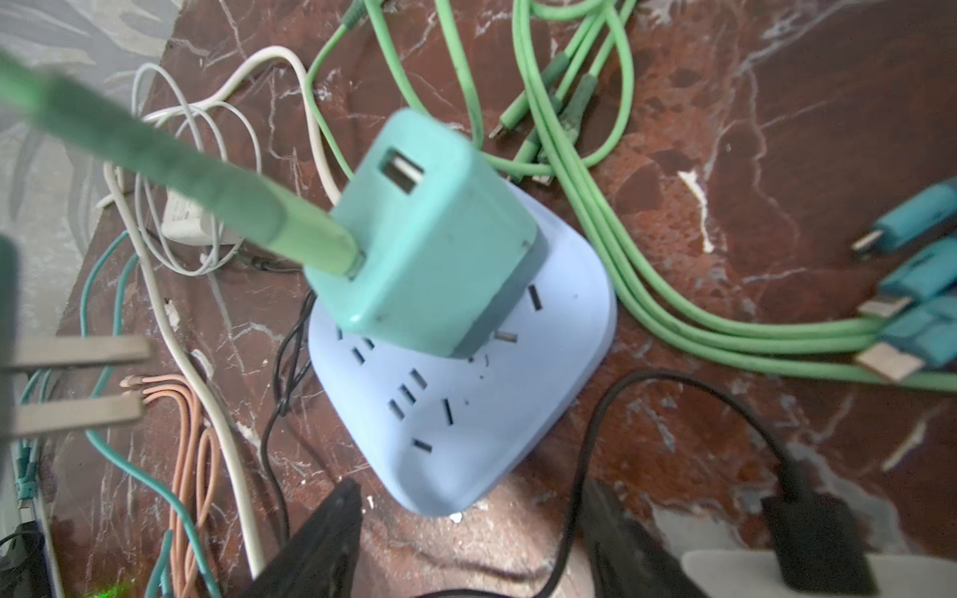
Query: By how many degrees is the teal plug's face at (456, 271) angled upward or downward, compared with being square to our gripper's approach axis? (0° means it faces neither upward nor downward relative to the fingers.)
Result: downward by 20 degrees
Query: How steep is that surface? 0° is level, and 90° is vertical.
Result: 82 degrees
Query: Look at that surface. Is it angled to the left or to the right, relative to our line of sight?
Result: to the right
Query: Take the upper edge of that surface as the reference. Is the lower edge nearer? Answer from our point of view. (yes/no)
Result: no
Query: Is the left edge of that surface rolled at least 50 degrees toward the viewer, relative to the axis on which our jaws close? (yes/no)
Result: no
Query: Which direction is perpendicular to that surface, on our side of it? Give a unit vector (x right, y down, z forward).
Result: [0.59, 0.60, -0.54]
